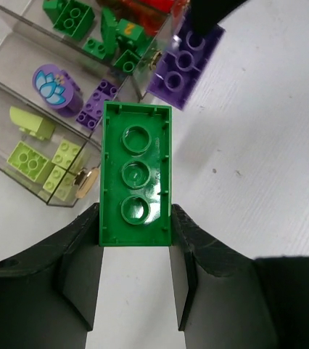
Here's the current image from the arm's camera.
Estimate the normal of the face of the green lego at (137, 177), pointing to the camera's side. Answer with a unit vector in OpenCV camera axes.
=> (0.22, -0.17, -0.96)
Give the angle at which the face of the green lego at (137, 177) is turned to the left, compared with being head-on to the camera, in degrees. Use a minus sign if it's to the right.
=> -10
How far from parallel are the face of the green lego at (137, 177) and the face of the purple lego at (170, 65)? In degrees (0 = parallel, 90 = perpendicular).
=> 25°
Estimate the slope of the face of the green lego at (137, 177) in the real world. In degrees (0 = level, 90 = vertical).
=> 20°
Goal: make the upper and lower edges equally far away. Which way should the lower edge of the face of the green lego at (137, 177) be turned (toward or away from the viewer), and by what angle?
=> turn it away from the viewer by 9°
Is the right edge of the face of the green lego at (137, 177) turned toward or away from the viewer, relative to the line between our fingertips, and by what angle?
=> away from the viewer by 12°
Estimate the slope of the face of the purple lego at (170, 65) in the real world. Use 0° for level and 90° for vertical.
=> 25°
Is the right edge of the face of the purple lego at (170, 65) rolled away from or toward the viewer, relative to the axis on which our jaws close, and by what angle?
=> away from the viewer by 3°
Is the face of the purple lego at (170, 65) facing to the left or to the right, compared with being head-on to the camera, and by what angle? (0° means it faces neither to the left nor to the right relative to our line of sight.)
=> to the right by 7°
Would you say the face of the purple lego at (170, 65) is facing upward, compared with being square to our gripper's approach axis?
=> yes
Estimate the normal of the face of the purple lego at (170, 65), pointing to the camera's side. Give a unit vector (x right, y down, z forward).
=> (0.07, 0.23, -0.97)
